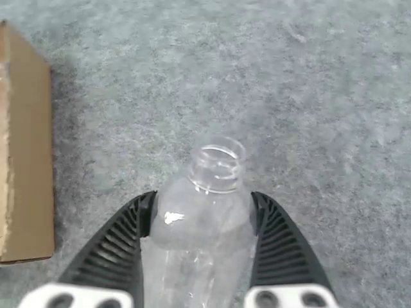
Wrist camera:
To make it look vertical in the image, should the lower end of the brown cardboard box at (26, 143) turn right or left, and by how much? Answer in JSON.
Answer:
{"turn": "left", "degrees": 2}
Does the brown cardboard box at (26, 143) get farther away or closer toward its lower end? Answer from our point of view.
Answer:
Closer
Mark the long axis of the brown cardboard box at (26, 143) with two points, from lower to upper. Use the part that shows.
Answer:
(31, 260) and (22, 23)
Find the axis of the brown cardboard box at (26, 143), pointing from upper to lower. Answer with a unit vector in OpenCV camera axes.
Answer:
x=0.20, y=0.94, z=-0.27
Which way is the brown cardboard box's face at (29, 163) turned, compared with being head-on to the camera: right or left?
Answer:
Right
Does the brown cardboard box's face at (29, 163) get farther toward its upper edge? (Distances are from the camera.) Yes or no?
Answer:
Yes
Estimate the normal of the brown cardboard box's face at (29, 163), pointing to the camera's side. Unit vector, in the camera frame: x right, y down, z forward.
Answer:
x=0.98, y=-0.19, z=0.04
